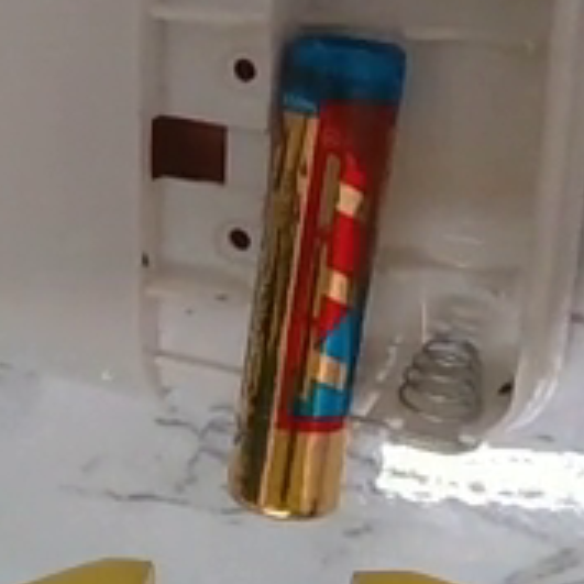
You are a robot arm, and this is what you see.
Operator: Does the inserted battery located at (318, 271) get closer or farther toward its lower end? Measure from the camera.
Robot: Farther.
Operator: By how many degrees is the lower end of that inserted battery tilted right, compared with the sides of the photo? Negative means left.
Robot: -9
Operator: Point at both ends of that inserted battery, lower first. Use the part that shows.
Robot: (278, 516) and (357, 34)
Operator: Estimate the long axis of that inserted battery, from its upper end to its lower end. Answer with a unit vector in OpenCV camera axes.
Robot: (-0.15, 0.94, 0.32)
